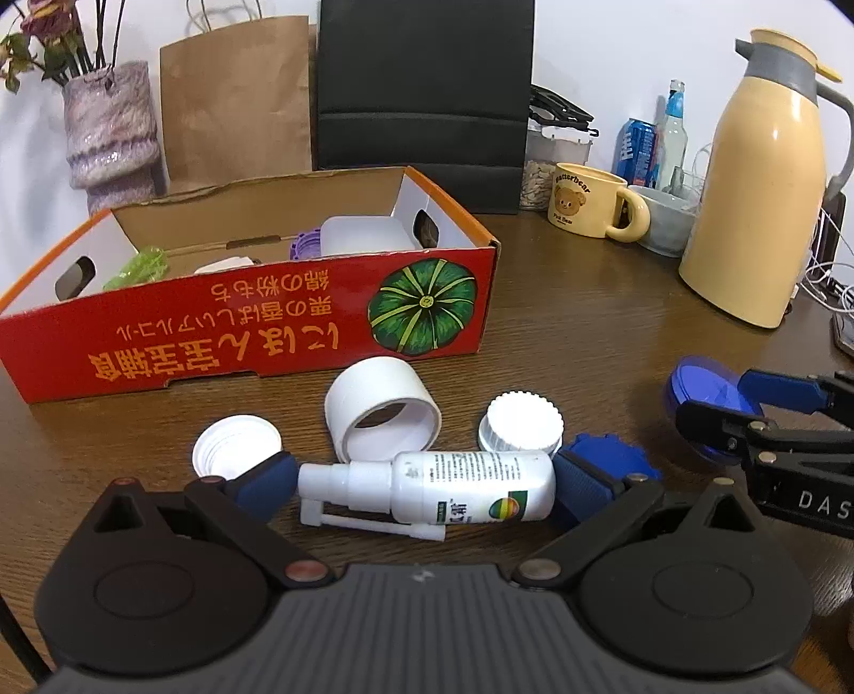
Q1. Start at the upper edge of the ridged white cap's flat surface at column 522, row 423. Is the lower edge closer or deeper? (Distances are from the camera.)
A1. Closer.

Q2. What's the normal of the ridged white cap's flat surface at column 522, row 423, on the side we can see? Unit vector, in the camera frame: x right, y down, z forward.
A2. (0.04, -0.81, -0.58)

